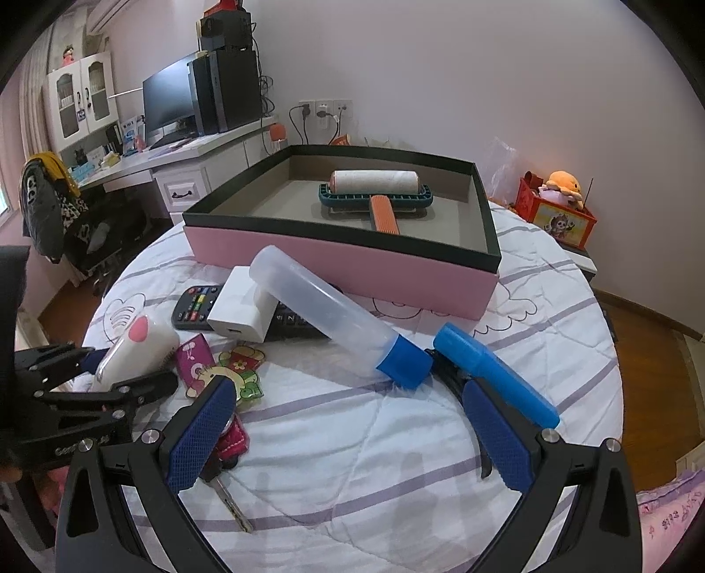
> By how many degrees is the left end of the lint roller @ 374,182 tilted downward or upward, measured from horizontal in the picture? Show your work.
Ends: left 327,182; right 420,183
Result: upward by 1 deg
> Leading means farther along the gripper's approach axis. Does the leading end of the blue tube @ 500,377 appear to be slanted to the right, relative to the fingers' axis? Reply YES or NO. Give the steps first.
Ends: left 438,331; right 558,424
Axis, right to left (right, down, forward): (-0.75, -0.55, 0.36)
Fingers: (-0.02, -0.20, 0.98)
Result: NO
